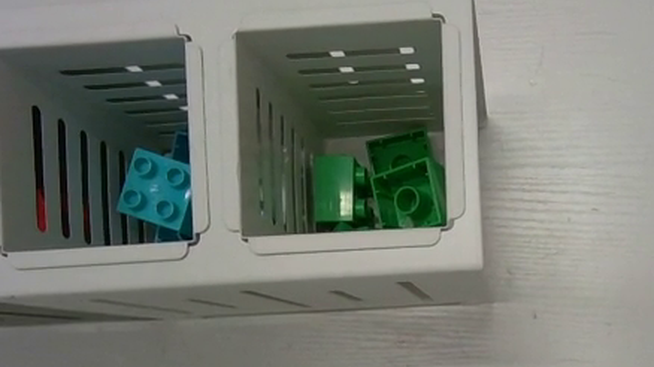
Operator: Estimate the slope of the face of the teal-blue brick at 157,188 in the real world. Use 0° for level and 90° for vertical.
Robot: 7 degrees
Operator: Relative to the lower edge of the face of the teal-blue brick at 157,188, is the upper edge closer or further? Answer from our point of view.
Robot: further
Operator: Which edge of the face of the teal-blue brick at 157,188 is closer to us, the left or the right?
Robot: right
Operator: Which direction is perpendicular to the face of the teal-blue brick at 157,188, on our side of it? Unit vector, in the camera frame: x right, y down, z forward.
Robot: x=-0.19, y=-0.20, z=-0.96
